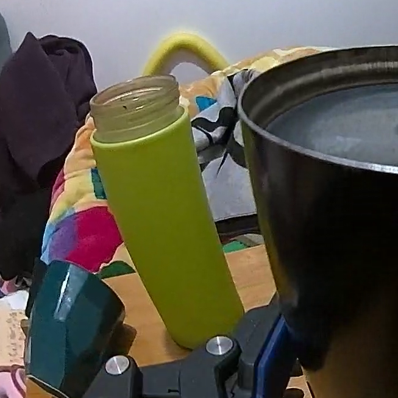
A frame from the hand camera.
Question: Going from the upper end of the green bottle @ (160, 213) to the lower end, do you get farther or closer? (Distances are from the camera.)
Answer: Farther.

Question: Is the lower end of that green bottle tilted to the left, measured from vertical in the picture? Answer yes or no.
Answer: No.

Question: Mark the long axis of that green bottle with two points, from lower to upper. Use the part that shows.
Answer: (213, 340) and (127, 79)

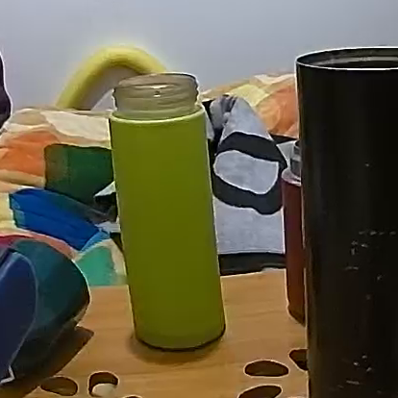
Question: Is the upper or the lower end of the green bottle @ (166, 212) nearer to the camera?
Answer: The upper end.

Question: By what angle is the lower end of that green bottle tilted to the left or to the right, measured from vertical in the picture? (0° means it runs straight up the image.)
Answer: To the right by 5°.

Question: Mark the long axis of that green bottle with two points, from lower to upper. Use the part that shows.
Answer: (182, 348) and (155, 74)

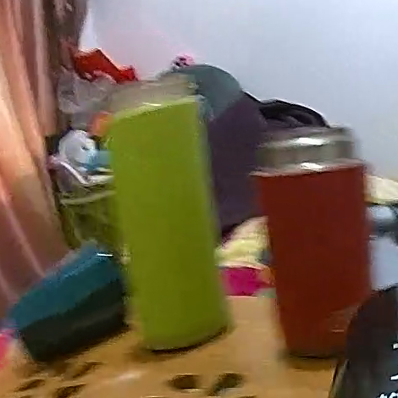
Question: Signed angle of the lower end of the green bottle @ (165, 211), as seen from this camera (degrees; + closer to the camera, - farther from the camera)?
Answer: -7

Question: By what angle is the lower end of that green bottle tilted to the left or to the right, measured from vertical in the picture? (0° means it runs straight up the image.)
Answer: To the right by 7°.

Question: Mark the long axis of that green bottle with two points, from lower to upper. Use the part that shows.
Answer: (187, 346) and (154, 77)

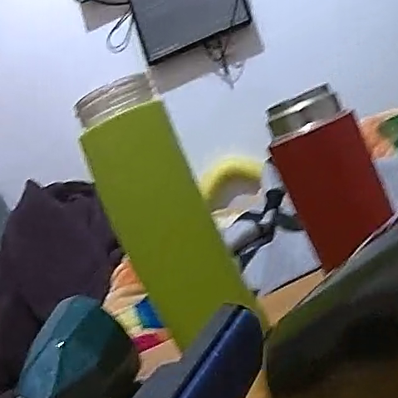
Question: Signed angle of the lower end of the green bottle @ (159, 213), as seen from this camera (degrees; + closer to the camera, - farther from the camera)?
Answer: -5

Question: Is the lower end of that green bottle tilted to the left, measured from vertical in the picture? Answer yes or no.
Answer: No.

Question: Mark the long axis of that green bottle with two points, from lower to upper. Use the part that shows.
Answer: (219, 339) and (113, 82)

